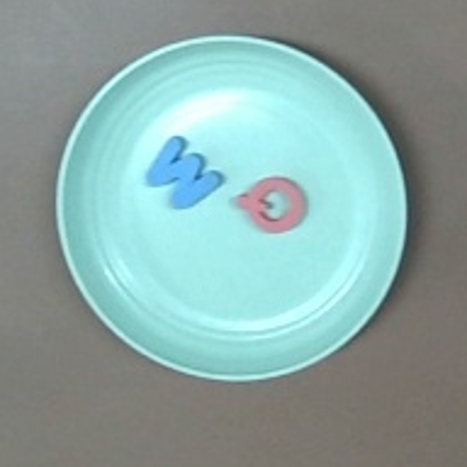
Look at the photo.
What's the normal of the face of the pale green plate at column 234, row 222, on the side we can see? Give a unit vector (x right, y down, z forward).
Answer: (-0.17, 0.21, -0.96)
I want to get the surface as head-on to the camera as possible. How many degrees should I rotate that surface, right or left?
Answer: turn it 10 deg right
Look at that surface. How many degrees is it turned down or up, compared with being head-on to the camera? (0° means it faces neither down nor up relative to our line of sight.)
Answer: 12 deg down
